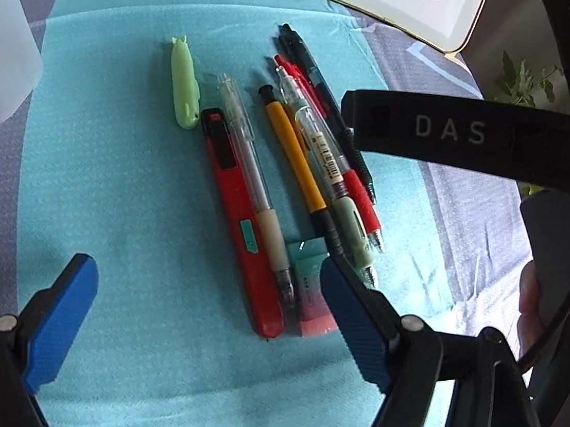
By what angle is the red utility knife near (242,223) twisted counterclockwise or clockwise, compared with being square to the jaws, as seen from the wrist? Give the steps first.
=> Ends: upper (209,108); lower (272,338)
Axis, lower to upper (right, down, forward): [-0.29, -0.95, 0.11]
Fingers: [-0.22, -0.38, 0.90]
Result: 17° CCW
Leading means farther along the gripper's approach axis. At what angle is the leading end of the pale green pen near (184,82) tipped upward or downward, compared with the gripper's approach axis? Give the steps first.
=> Ends: upper (179,36); lower (189,129)
Axis, lower to upper (right, down, forward): [-0.20, -0.95, 0.23]
Fingers: [-0.22, -0.38, 0.90]
Result: 52° up
